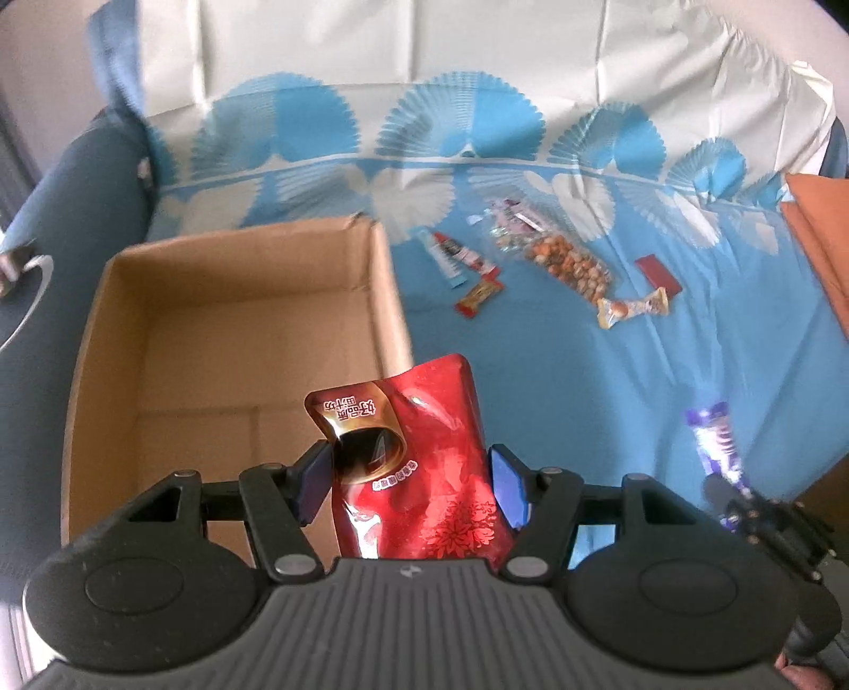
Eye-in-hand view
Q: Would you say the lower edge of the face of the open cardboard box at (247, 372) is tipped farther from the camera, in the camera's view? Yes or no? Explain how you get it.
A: Normal (right, down, forward): (0.14, -0.50, -0.86)
Result: no
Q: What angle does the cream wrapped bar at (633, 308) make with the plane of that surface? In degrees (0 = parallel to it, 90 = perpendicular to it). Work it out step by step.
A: Ends: right (669, 300); left (596, 316)
Axis, left to right (right, down, forward): (0.97, -0.21, 0.11)
Other normal: (0.14, -0.50, -0.86)
Result: 8 deg
